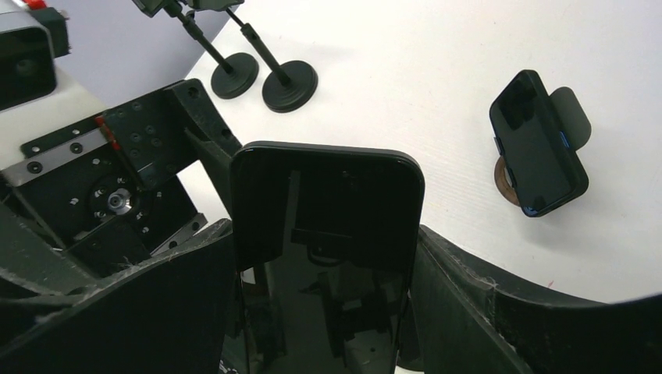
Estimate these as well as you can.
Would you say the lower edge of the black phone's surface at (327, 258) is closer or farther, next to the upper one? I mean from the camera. farther
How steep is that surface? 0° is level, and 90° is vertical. 44°
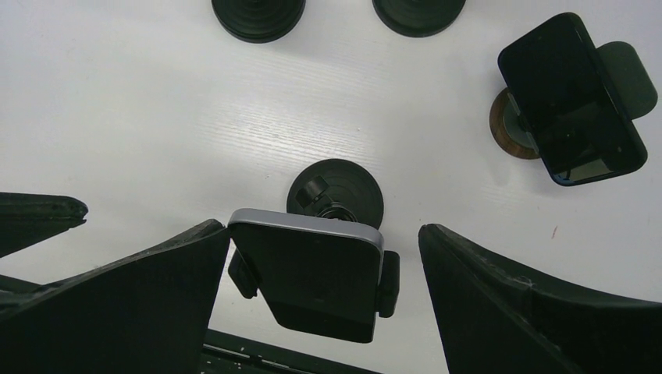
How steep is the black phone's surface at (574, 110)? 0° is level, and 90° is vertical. 57°
